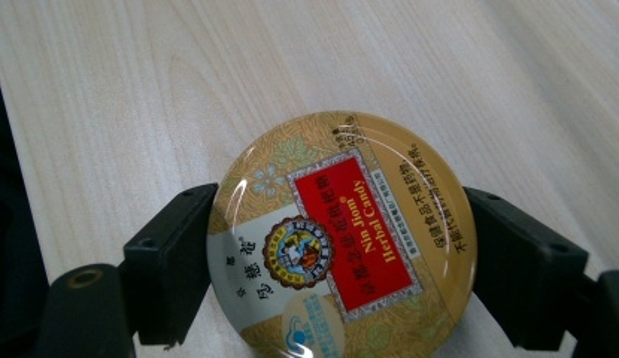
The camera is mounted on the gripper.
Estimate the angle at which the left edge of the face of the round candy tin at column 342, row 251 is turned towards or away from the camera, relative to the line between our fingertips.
Away from the camera by 2 degrees.
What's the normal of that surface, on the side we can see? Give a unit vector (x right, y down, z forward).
x=-0.01, y=-0.23, z=-0.97
